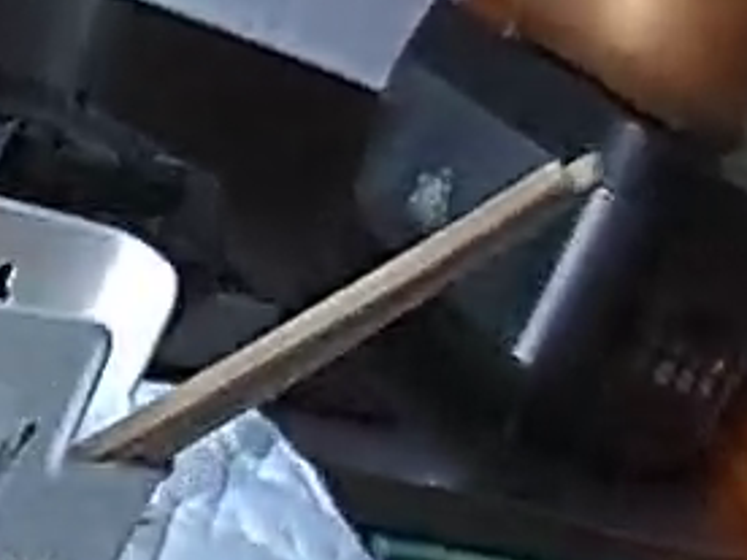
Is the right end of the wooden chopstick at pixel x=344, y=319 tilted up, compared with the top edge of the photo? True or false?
true
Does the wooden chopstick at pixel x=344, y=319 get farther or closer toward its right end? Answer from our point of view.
closer
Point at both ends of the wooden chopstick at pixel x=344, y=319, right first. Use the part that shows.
x=598, y=159 and x=83, y=476
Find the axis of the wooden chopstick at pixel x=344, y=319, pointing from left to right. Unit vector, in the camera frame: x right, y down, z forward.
(0.82, -0.50, -0.28)
